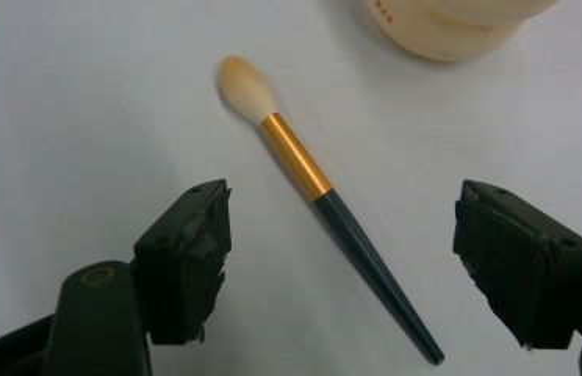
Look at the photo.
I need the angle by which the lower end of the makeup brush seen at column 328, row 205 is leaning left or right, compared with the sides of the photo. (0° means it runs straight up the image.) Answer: 35 deg right.
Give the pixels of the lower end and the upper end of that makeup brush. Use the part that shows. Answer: column 440, row 363 and column 224, row 59
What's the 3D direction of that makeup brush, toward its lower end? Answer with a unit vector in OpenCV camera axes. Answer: x=0.58, y=0.81, z=0.00
